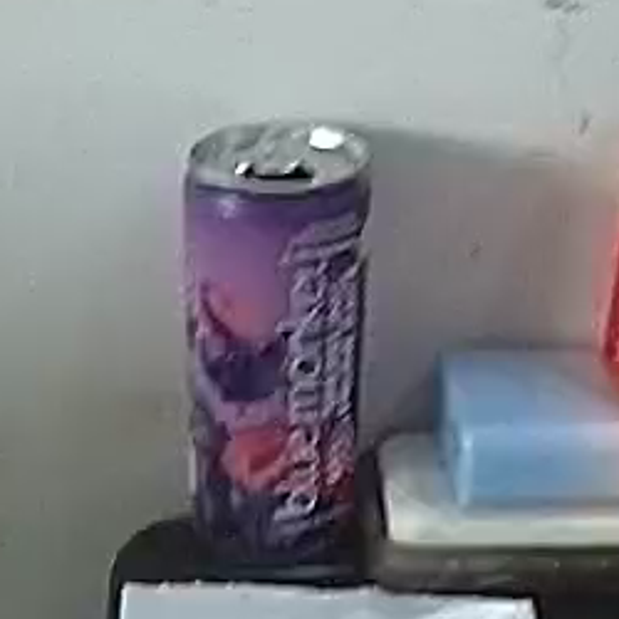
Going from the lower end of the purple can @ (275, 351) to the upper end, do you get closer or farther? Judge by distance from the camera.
closer
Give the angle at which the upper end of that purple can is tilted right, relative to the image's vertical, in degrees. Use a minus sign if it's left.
-1
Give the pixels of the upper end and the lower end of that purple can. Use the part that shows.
(273, 122) and (279, 582)
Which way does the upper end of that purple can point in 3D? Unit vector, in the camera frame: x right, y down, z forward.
(0.00, -0.89, -0.45)
